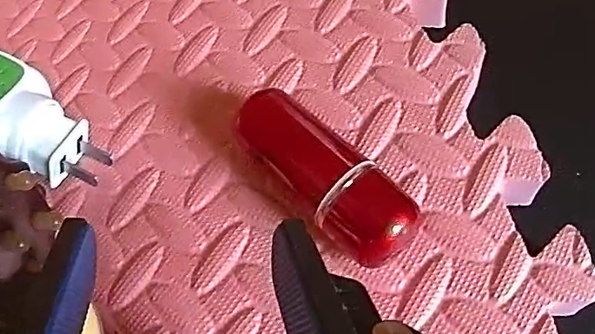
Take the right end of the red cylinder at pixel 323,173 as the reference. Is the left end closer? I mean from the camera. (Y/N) N
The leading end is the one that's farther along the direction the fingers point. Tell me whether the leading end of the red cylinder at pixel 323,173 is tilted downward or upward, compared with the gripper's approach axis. up
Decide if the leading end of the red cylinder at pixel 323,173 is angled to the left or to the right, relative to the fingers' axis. left
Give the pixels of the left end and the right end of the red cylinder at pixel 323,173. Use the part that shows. 246,99 and 398,248
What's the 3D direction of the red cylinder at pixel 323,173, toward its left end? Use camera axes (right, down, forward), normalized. [-0.65, -0.65, 0.40]
